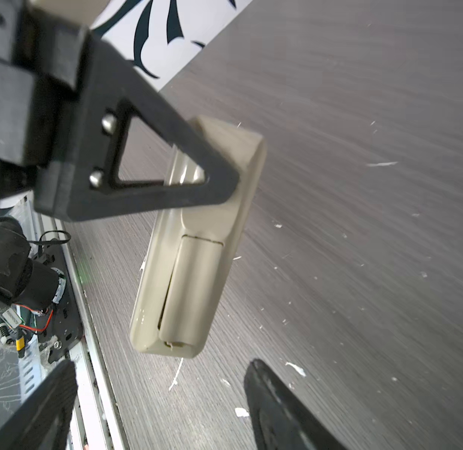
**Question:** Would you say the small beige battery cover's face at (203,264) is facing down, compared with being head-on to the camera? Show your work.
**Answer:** Normal (right, down, forward): (0.37, 0.17, -0.91)
Result: Yes.

